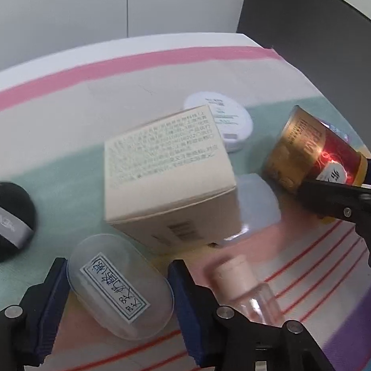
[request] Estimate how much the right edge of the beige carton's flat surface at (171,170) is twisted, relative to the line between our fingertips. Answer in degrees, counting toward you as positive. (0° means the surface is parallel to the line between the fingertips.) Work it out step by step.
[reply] Normal (right, down, forward): x=-0.29, y=-0.41, z=-0.86
Line between the fingertips: x=0.96, y=0.02, z=0.29
Result: 32
